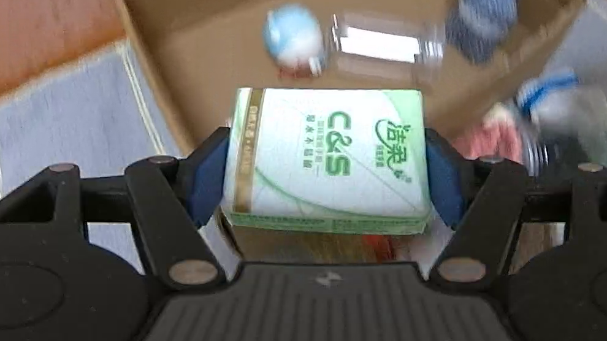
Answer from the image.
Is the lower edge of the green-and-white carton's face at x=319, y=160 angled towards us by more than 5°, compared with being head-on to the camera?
yes
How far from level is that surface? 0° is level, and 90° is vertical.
11°
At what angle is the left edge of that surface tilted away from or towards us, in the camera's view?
2° away
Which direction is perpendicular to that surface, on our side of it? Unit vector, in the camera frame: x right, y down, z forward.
(-0.07, -0.26, -0.96)
